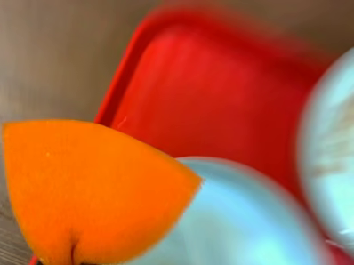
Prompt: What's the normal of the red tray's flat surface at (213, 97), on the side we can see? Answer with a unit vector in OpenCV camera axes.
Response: [0.39, -0.19, -0.90]

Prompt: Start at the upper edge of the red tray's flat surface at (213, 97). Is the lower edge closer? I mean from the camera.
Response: Yep

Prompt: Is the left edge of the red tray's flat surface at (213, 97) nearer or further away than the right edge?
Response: Nearer

